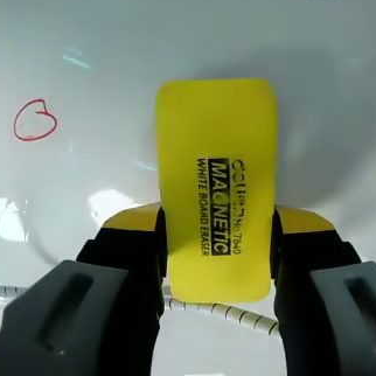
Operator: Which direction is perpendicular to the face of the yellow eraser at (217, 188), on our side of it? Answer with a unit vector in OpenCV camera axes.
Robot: x=-0.13, y=0.31, z=-0.94
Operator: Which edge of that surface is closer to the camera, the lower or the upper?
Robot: upper
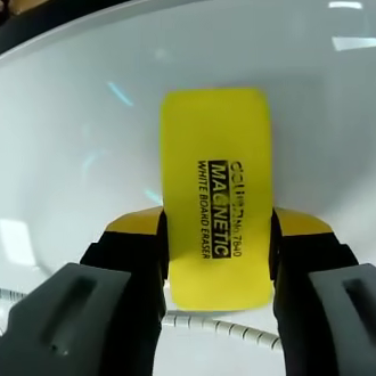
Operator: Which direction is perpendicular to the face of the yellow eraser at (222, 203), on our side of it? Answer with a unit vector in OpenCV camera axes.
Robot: x=-0.14, y=0.15, z=-0.98
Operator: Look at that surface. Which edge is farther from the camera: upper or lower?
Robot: lower
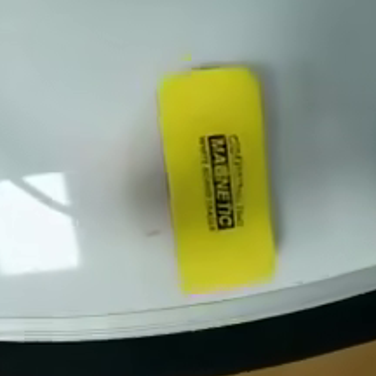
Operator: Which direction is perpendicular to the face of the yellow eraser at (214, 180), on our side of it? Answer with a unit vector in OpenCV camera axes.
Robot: x=0.03, y=0.14, z=-0.99
